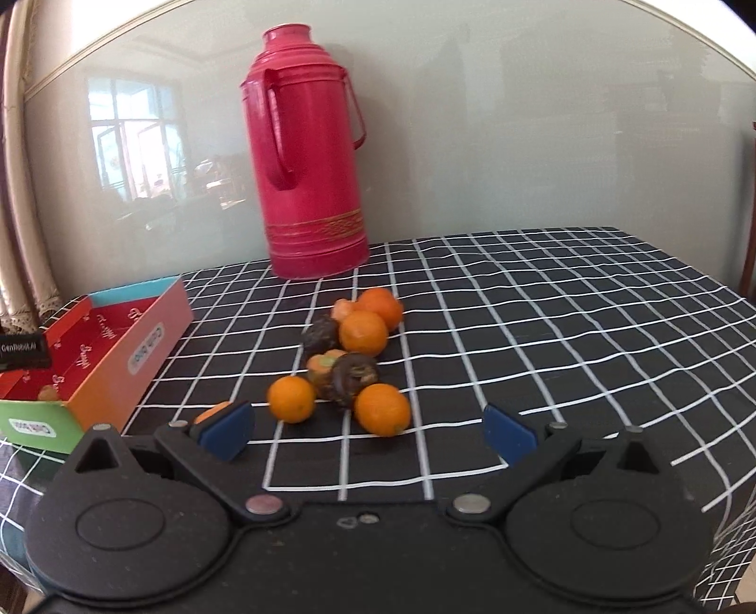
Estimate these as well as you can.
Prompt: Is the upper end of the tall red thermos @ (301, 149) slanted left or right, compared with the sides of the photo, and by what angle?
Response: left by 5 deg

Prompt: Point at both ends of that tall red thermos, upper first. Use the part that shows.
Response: (293, 23) and (315, 279)

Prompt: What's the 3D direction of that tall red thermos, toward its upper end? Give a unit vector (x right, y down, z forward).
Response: x=-0.04, y=-0.89, z=-0.46

